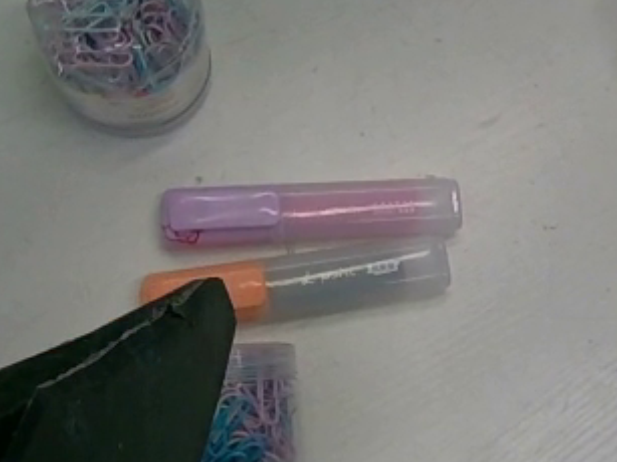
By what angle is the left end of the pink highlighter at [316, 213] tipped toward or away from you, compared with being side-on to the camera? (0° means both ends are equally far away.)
7 degrees toward me
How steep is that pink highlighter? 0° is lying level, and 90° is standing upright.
3 degrees
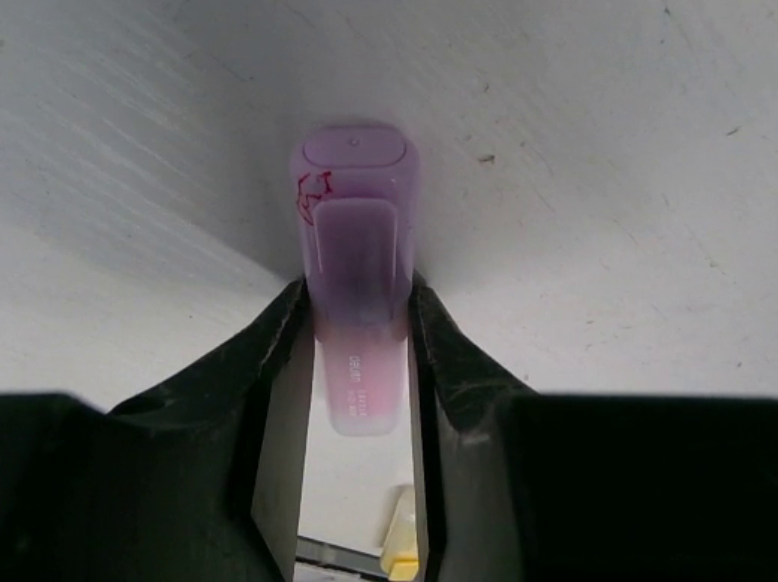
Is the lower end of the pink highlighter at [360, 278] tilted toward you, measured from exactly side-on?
No
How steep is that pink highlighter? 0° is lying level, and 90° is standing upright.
1 degree
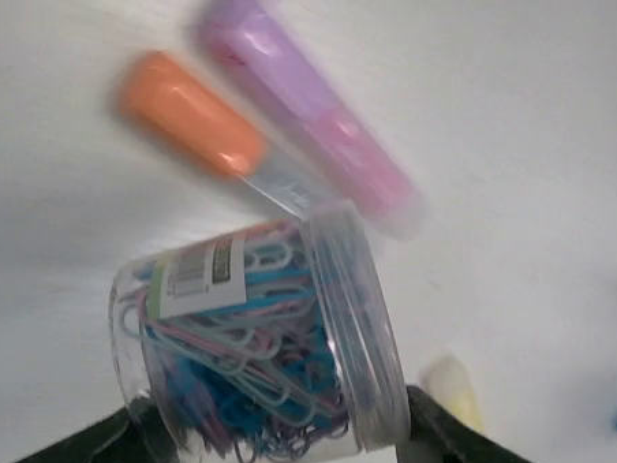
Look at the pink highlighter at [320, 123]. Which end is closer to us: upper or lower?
The upper end
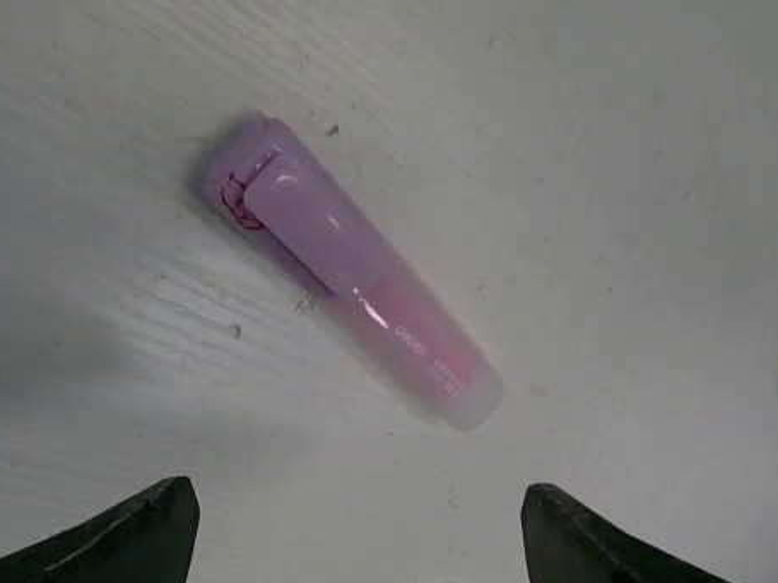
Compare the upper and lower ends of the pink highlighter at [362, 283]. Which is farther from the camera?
The lower end
